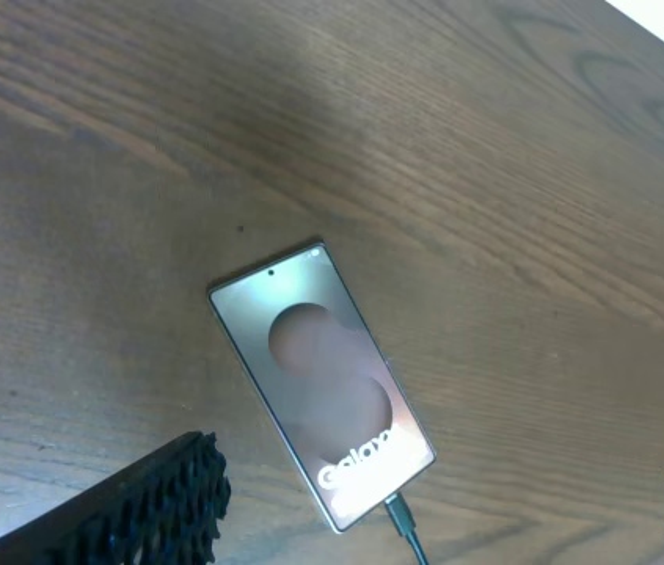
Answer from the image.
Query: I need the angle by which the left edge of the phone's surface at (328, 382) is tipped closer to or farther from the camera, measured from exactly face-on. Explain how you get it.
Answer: Normal (right, down, forward): x=0.25, y=-0.18, z=-0.95
Result: 14° closer to the camera
